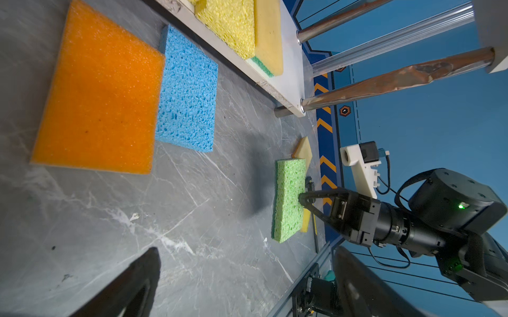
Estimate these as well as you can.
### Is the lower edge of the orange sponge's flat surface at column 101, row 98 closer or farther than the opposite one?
closer

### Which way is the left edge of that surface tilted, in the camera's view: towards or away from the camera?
towards

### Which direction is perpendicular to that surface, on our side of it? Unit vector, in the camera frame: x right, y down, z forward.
[0.83, -0.09, -0.55]

